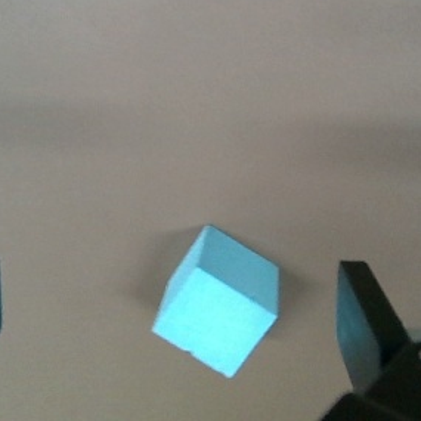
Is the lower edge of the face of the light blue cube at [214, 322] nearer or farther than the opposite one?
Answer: Farther.
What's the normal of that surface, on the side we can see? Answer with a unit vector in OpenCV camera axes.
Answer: (-0.09, 0.43, -0.90)
